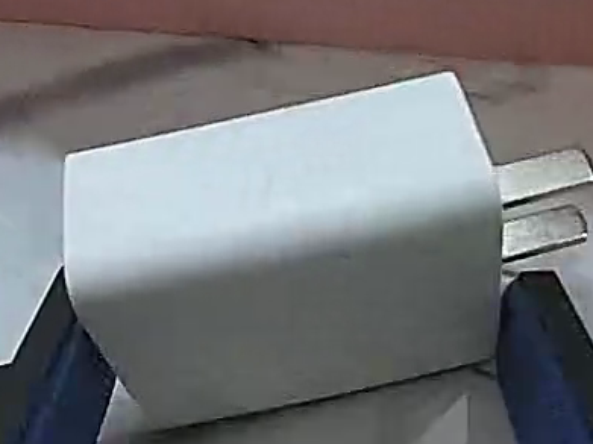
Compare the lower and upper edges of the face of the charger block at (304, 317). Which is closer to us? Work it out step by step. Normal (right, down, forward): x=0.15, y=0.77, z=-0.62
Result: The upper edge.
